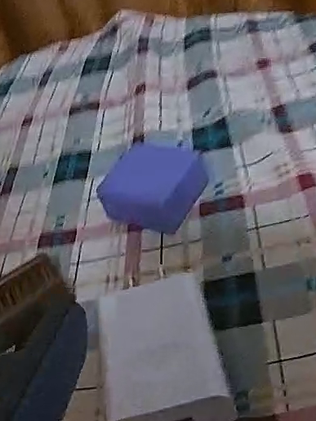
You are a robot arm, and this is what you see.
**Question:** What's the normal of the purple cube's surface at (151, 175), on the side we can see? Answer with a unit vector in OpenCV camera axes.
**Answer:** [-0.28, -0.67, -0.69]

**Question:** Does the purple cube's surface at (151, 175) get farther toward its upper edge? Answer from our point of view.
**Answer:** yes

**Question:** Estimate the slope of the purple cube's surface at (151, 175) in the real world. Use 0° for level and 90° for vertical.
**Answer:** 3°

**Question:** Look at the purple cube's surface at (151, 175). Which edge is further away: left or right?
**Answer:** left

